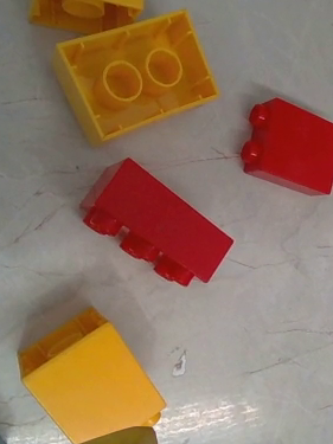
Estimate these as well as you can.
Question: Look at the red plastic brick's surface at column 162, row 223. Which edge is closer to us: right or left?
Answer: Left

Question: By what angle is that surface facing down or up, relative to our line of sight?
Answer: Down by 1°

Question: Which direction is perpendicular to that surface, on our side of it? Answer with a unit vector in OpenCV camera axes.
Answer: [0.31, 0.01, -0.95]

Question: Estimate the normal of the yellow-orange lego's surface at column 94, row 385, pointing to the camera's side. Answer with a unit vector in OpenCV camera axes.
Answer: [0.31, -0.01, -0.95]

